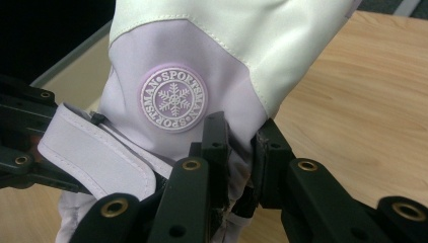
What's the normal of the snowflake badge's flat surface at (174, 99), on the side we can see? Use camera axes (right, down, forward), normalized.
x=0.01, y=0.32, z=-0.95
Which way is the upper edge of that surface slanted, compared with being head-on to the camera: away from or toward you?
Toward me
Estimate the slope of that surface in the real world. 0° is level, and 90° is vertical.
54 degrees
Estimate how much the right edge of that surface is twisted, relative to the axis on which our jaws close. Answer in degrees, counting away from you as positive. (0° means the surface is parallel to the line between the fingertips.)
0
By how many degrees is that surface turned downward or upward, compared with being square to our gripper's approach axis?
0 degrees
